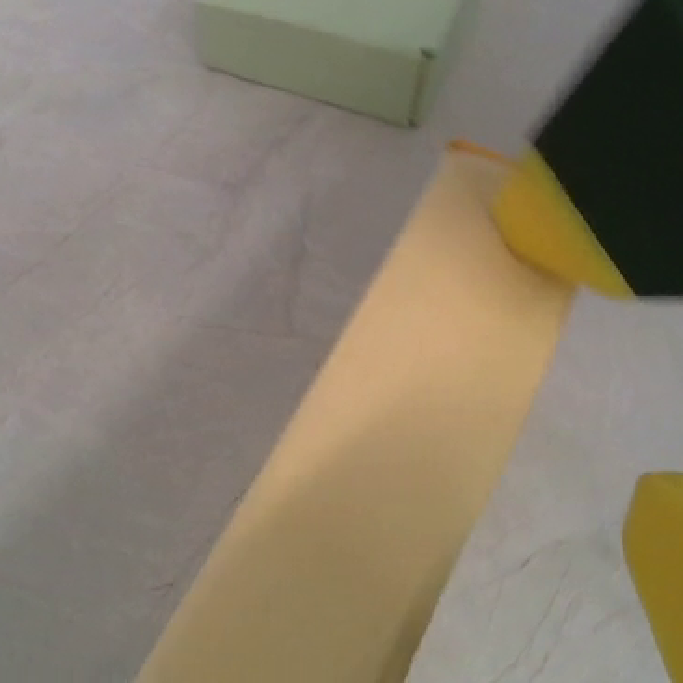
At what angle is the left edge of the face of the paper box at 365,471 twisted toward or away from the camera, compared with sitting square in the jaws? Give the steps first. Normal (right, down, forward): x=0.08, y=-0.43, z=-0.90
Line between the fingertips: x=0.99, y=-0.02, z=0.12
Result: 1° away from the camera
